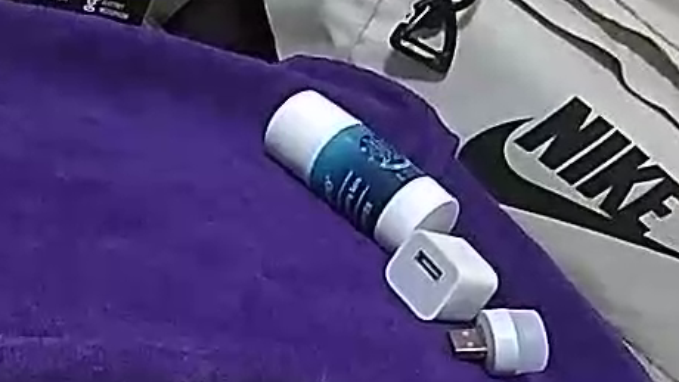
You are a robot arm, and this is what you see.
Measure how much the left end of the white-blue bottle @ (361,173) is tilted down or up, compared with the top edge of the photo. 38° up.
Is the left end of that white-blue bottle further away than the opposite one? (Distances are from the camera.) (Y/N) Y
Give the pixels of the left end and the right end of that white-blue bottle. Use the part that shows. (276,111) and (443,240)
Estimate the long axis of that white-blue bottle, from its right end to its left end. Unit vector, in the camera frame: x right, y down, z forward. x=-0.72, y=-0.57, z=0.40
